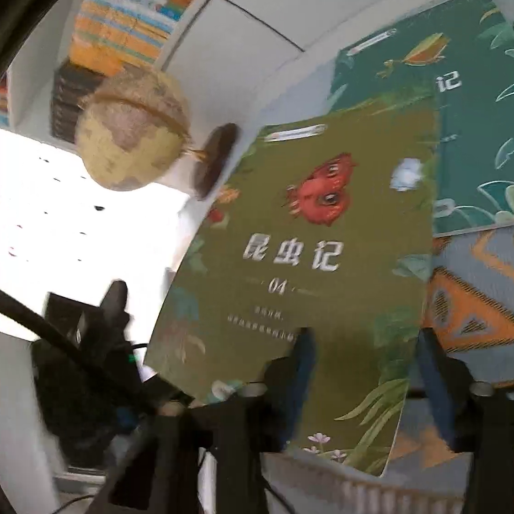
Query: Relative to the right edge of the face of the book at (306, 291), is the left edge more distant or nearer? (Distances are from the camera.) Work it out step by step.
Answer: Normal (right, down, forward): x=-0.58, y=-0.41, z=-0.71
Result: more distant
